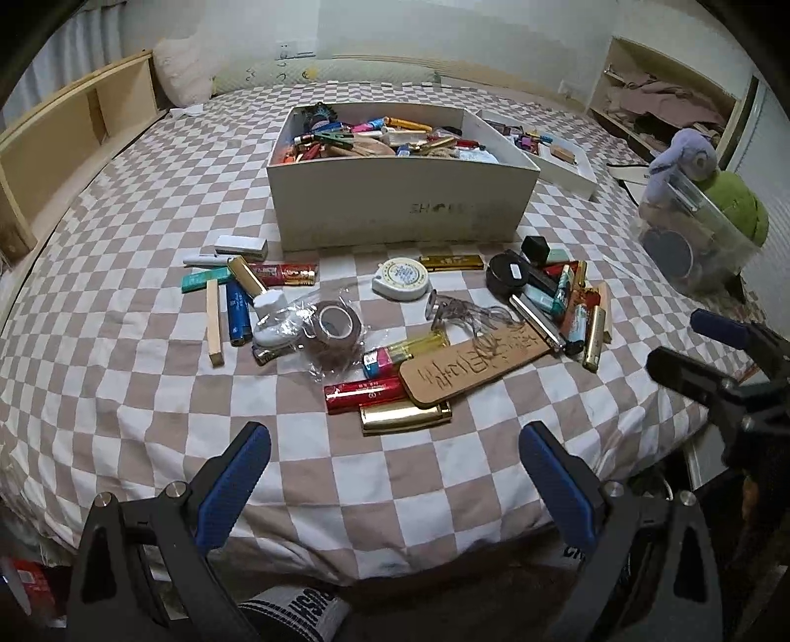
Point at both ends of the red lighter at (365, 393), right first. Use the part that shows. (405, 386) and (324, 400)
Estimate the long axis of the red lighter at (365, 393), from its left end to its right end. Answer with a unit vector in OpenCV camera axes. x=0.96, y=-0.12, z=0.27
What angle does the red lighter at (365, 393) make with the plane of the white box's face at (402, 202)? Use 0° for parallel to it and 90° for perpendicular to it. 4°
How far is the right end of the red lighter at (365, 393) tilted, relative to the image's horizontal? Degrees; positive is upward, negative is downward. 10
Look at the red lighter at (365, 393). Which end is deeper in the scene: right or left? right
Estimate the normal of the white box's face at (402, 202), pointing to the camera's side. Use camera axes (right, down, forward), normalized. x=0.18, y=0.81, z=-0.56
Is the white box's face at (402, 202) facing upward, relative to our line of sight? no
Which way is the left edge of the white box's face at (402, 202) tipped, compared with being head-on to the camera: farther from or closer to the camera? closer
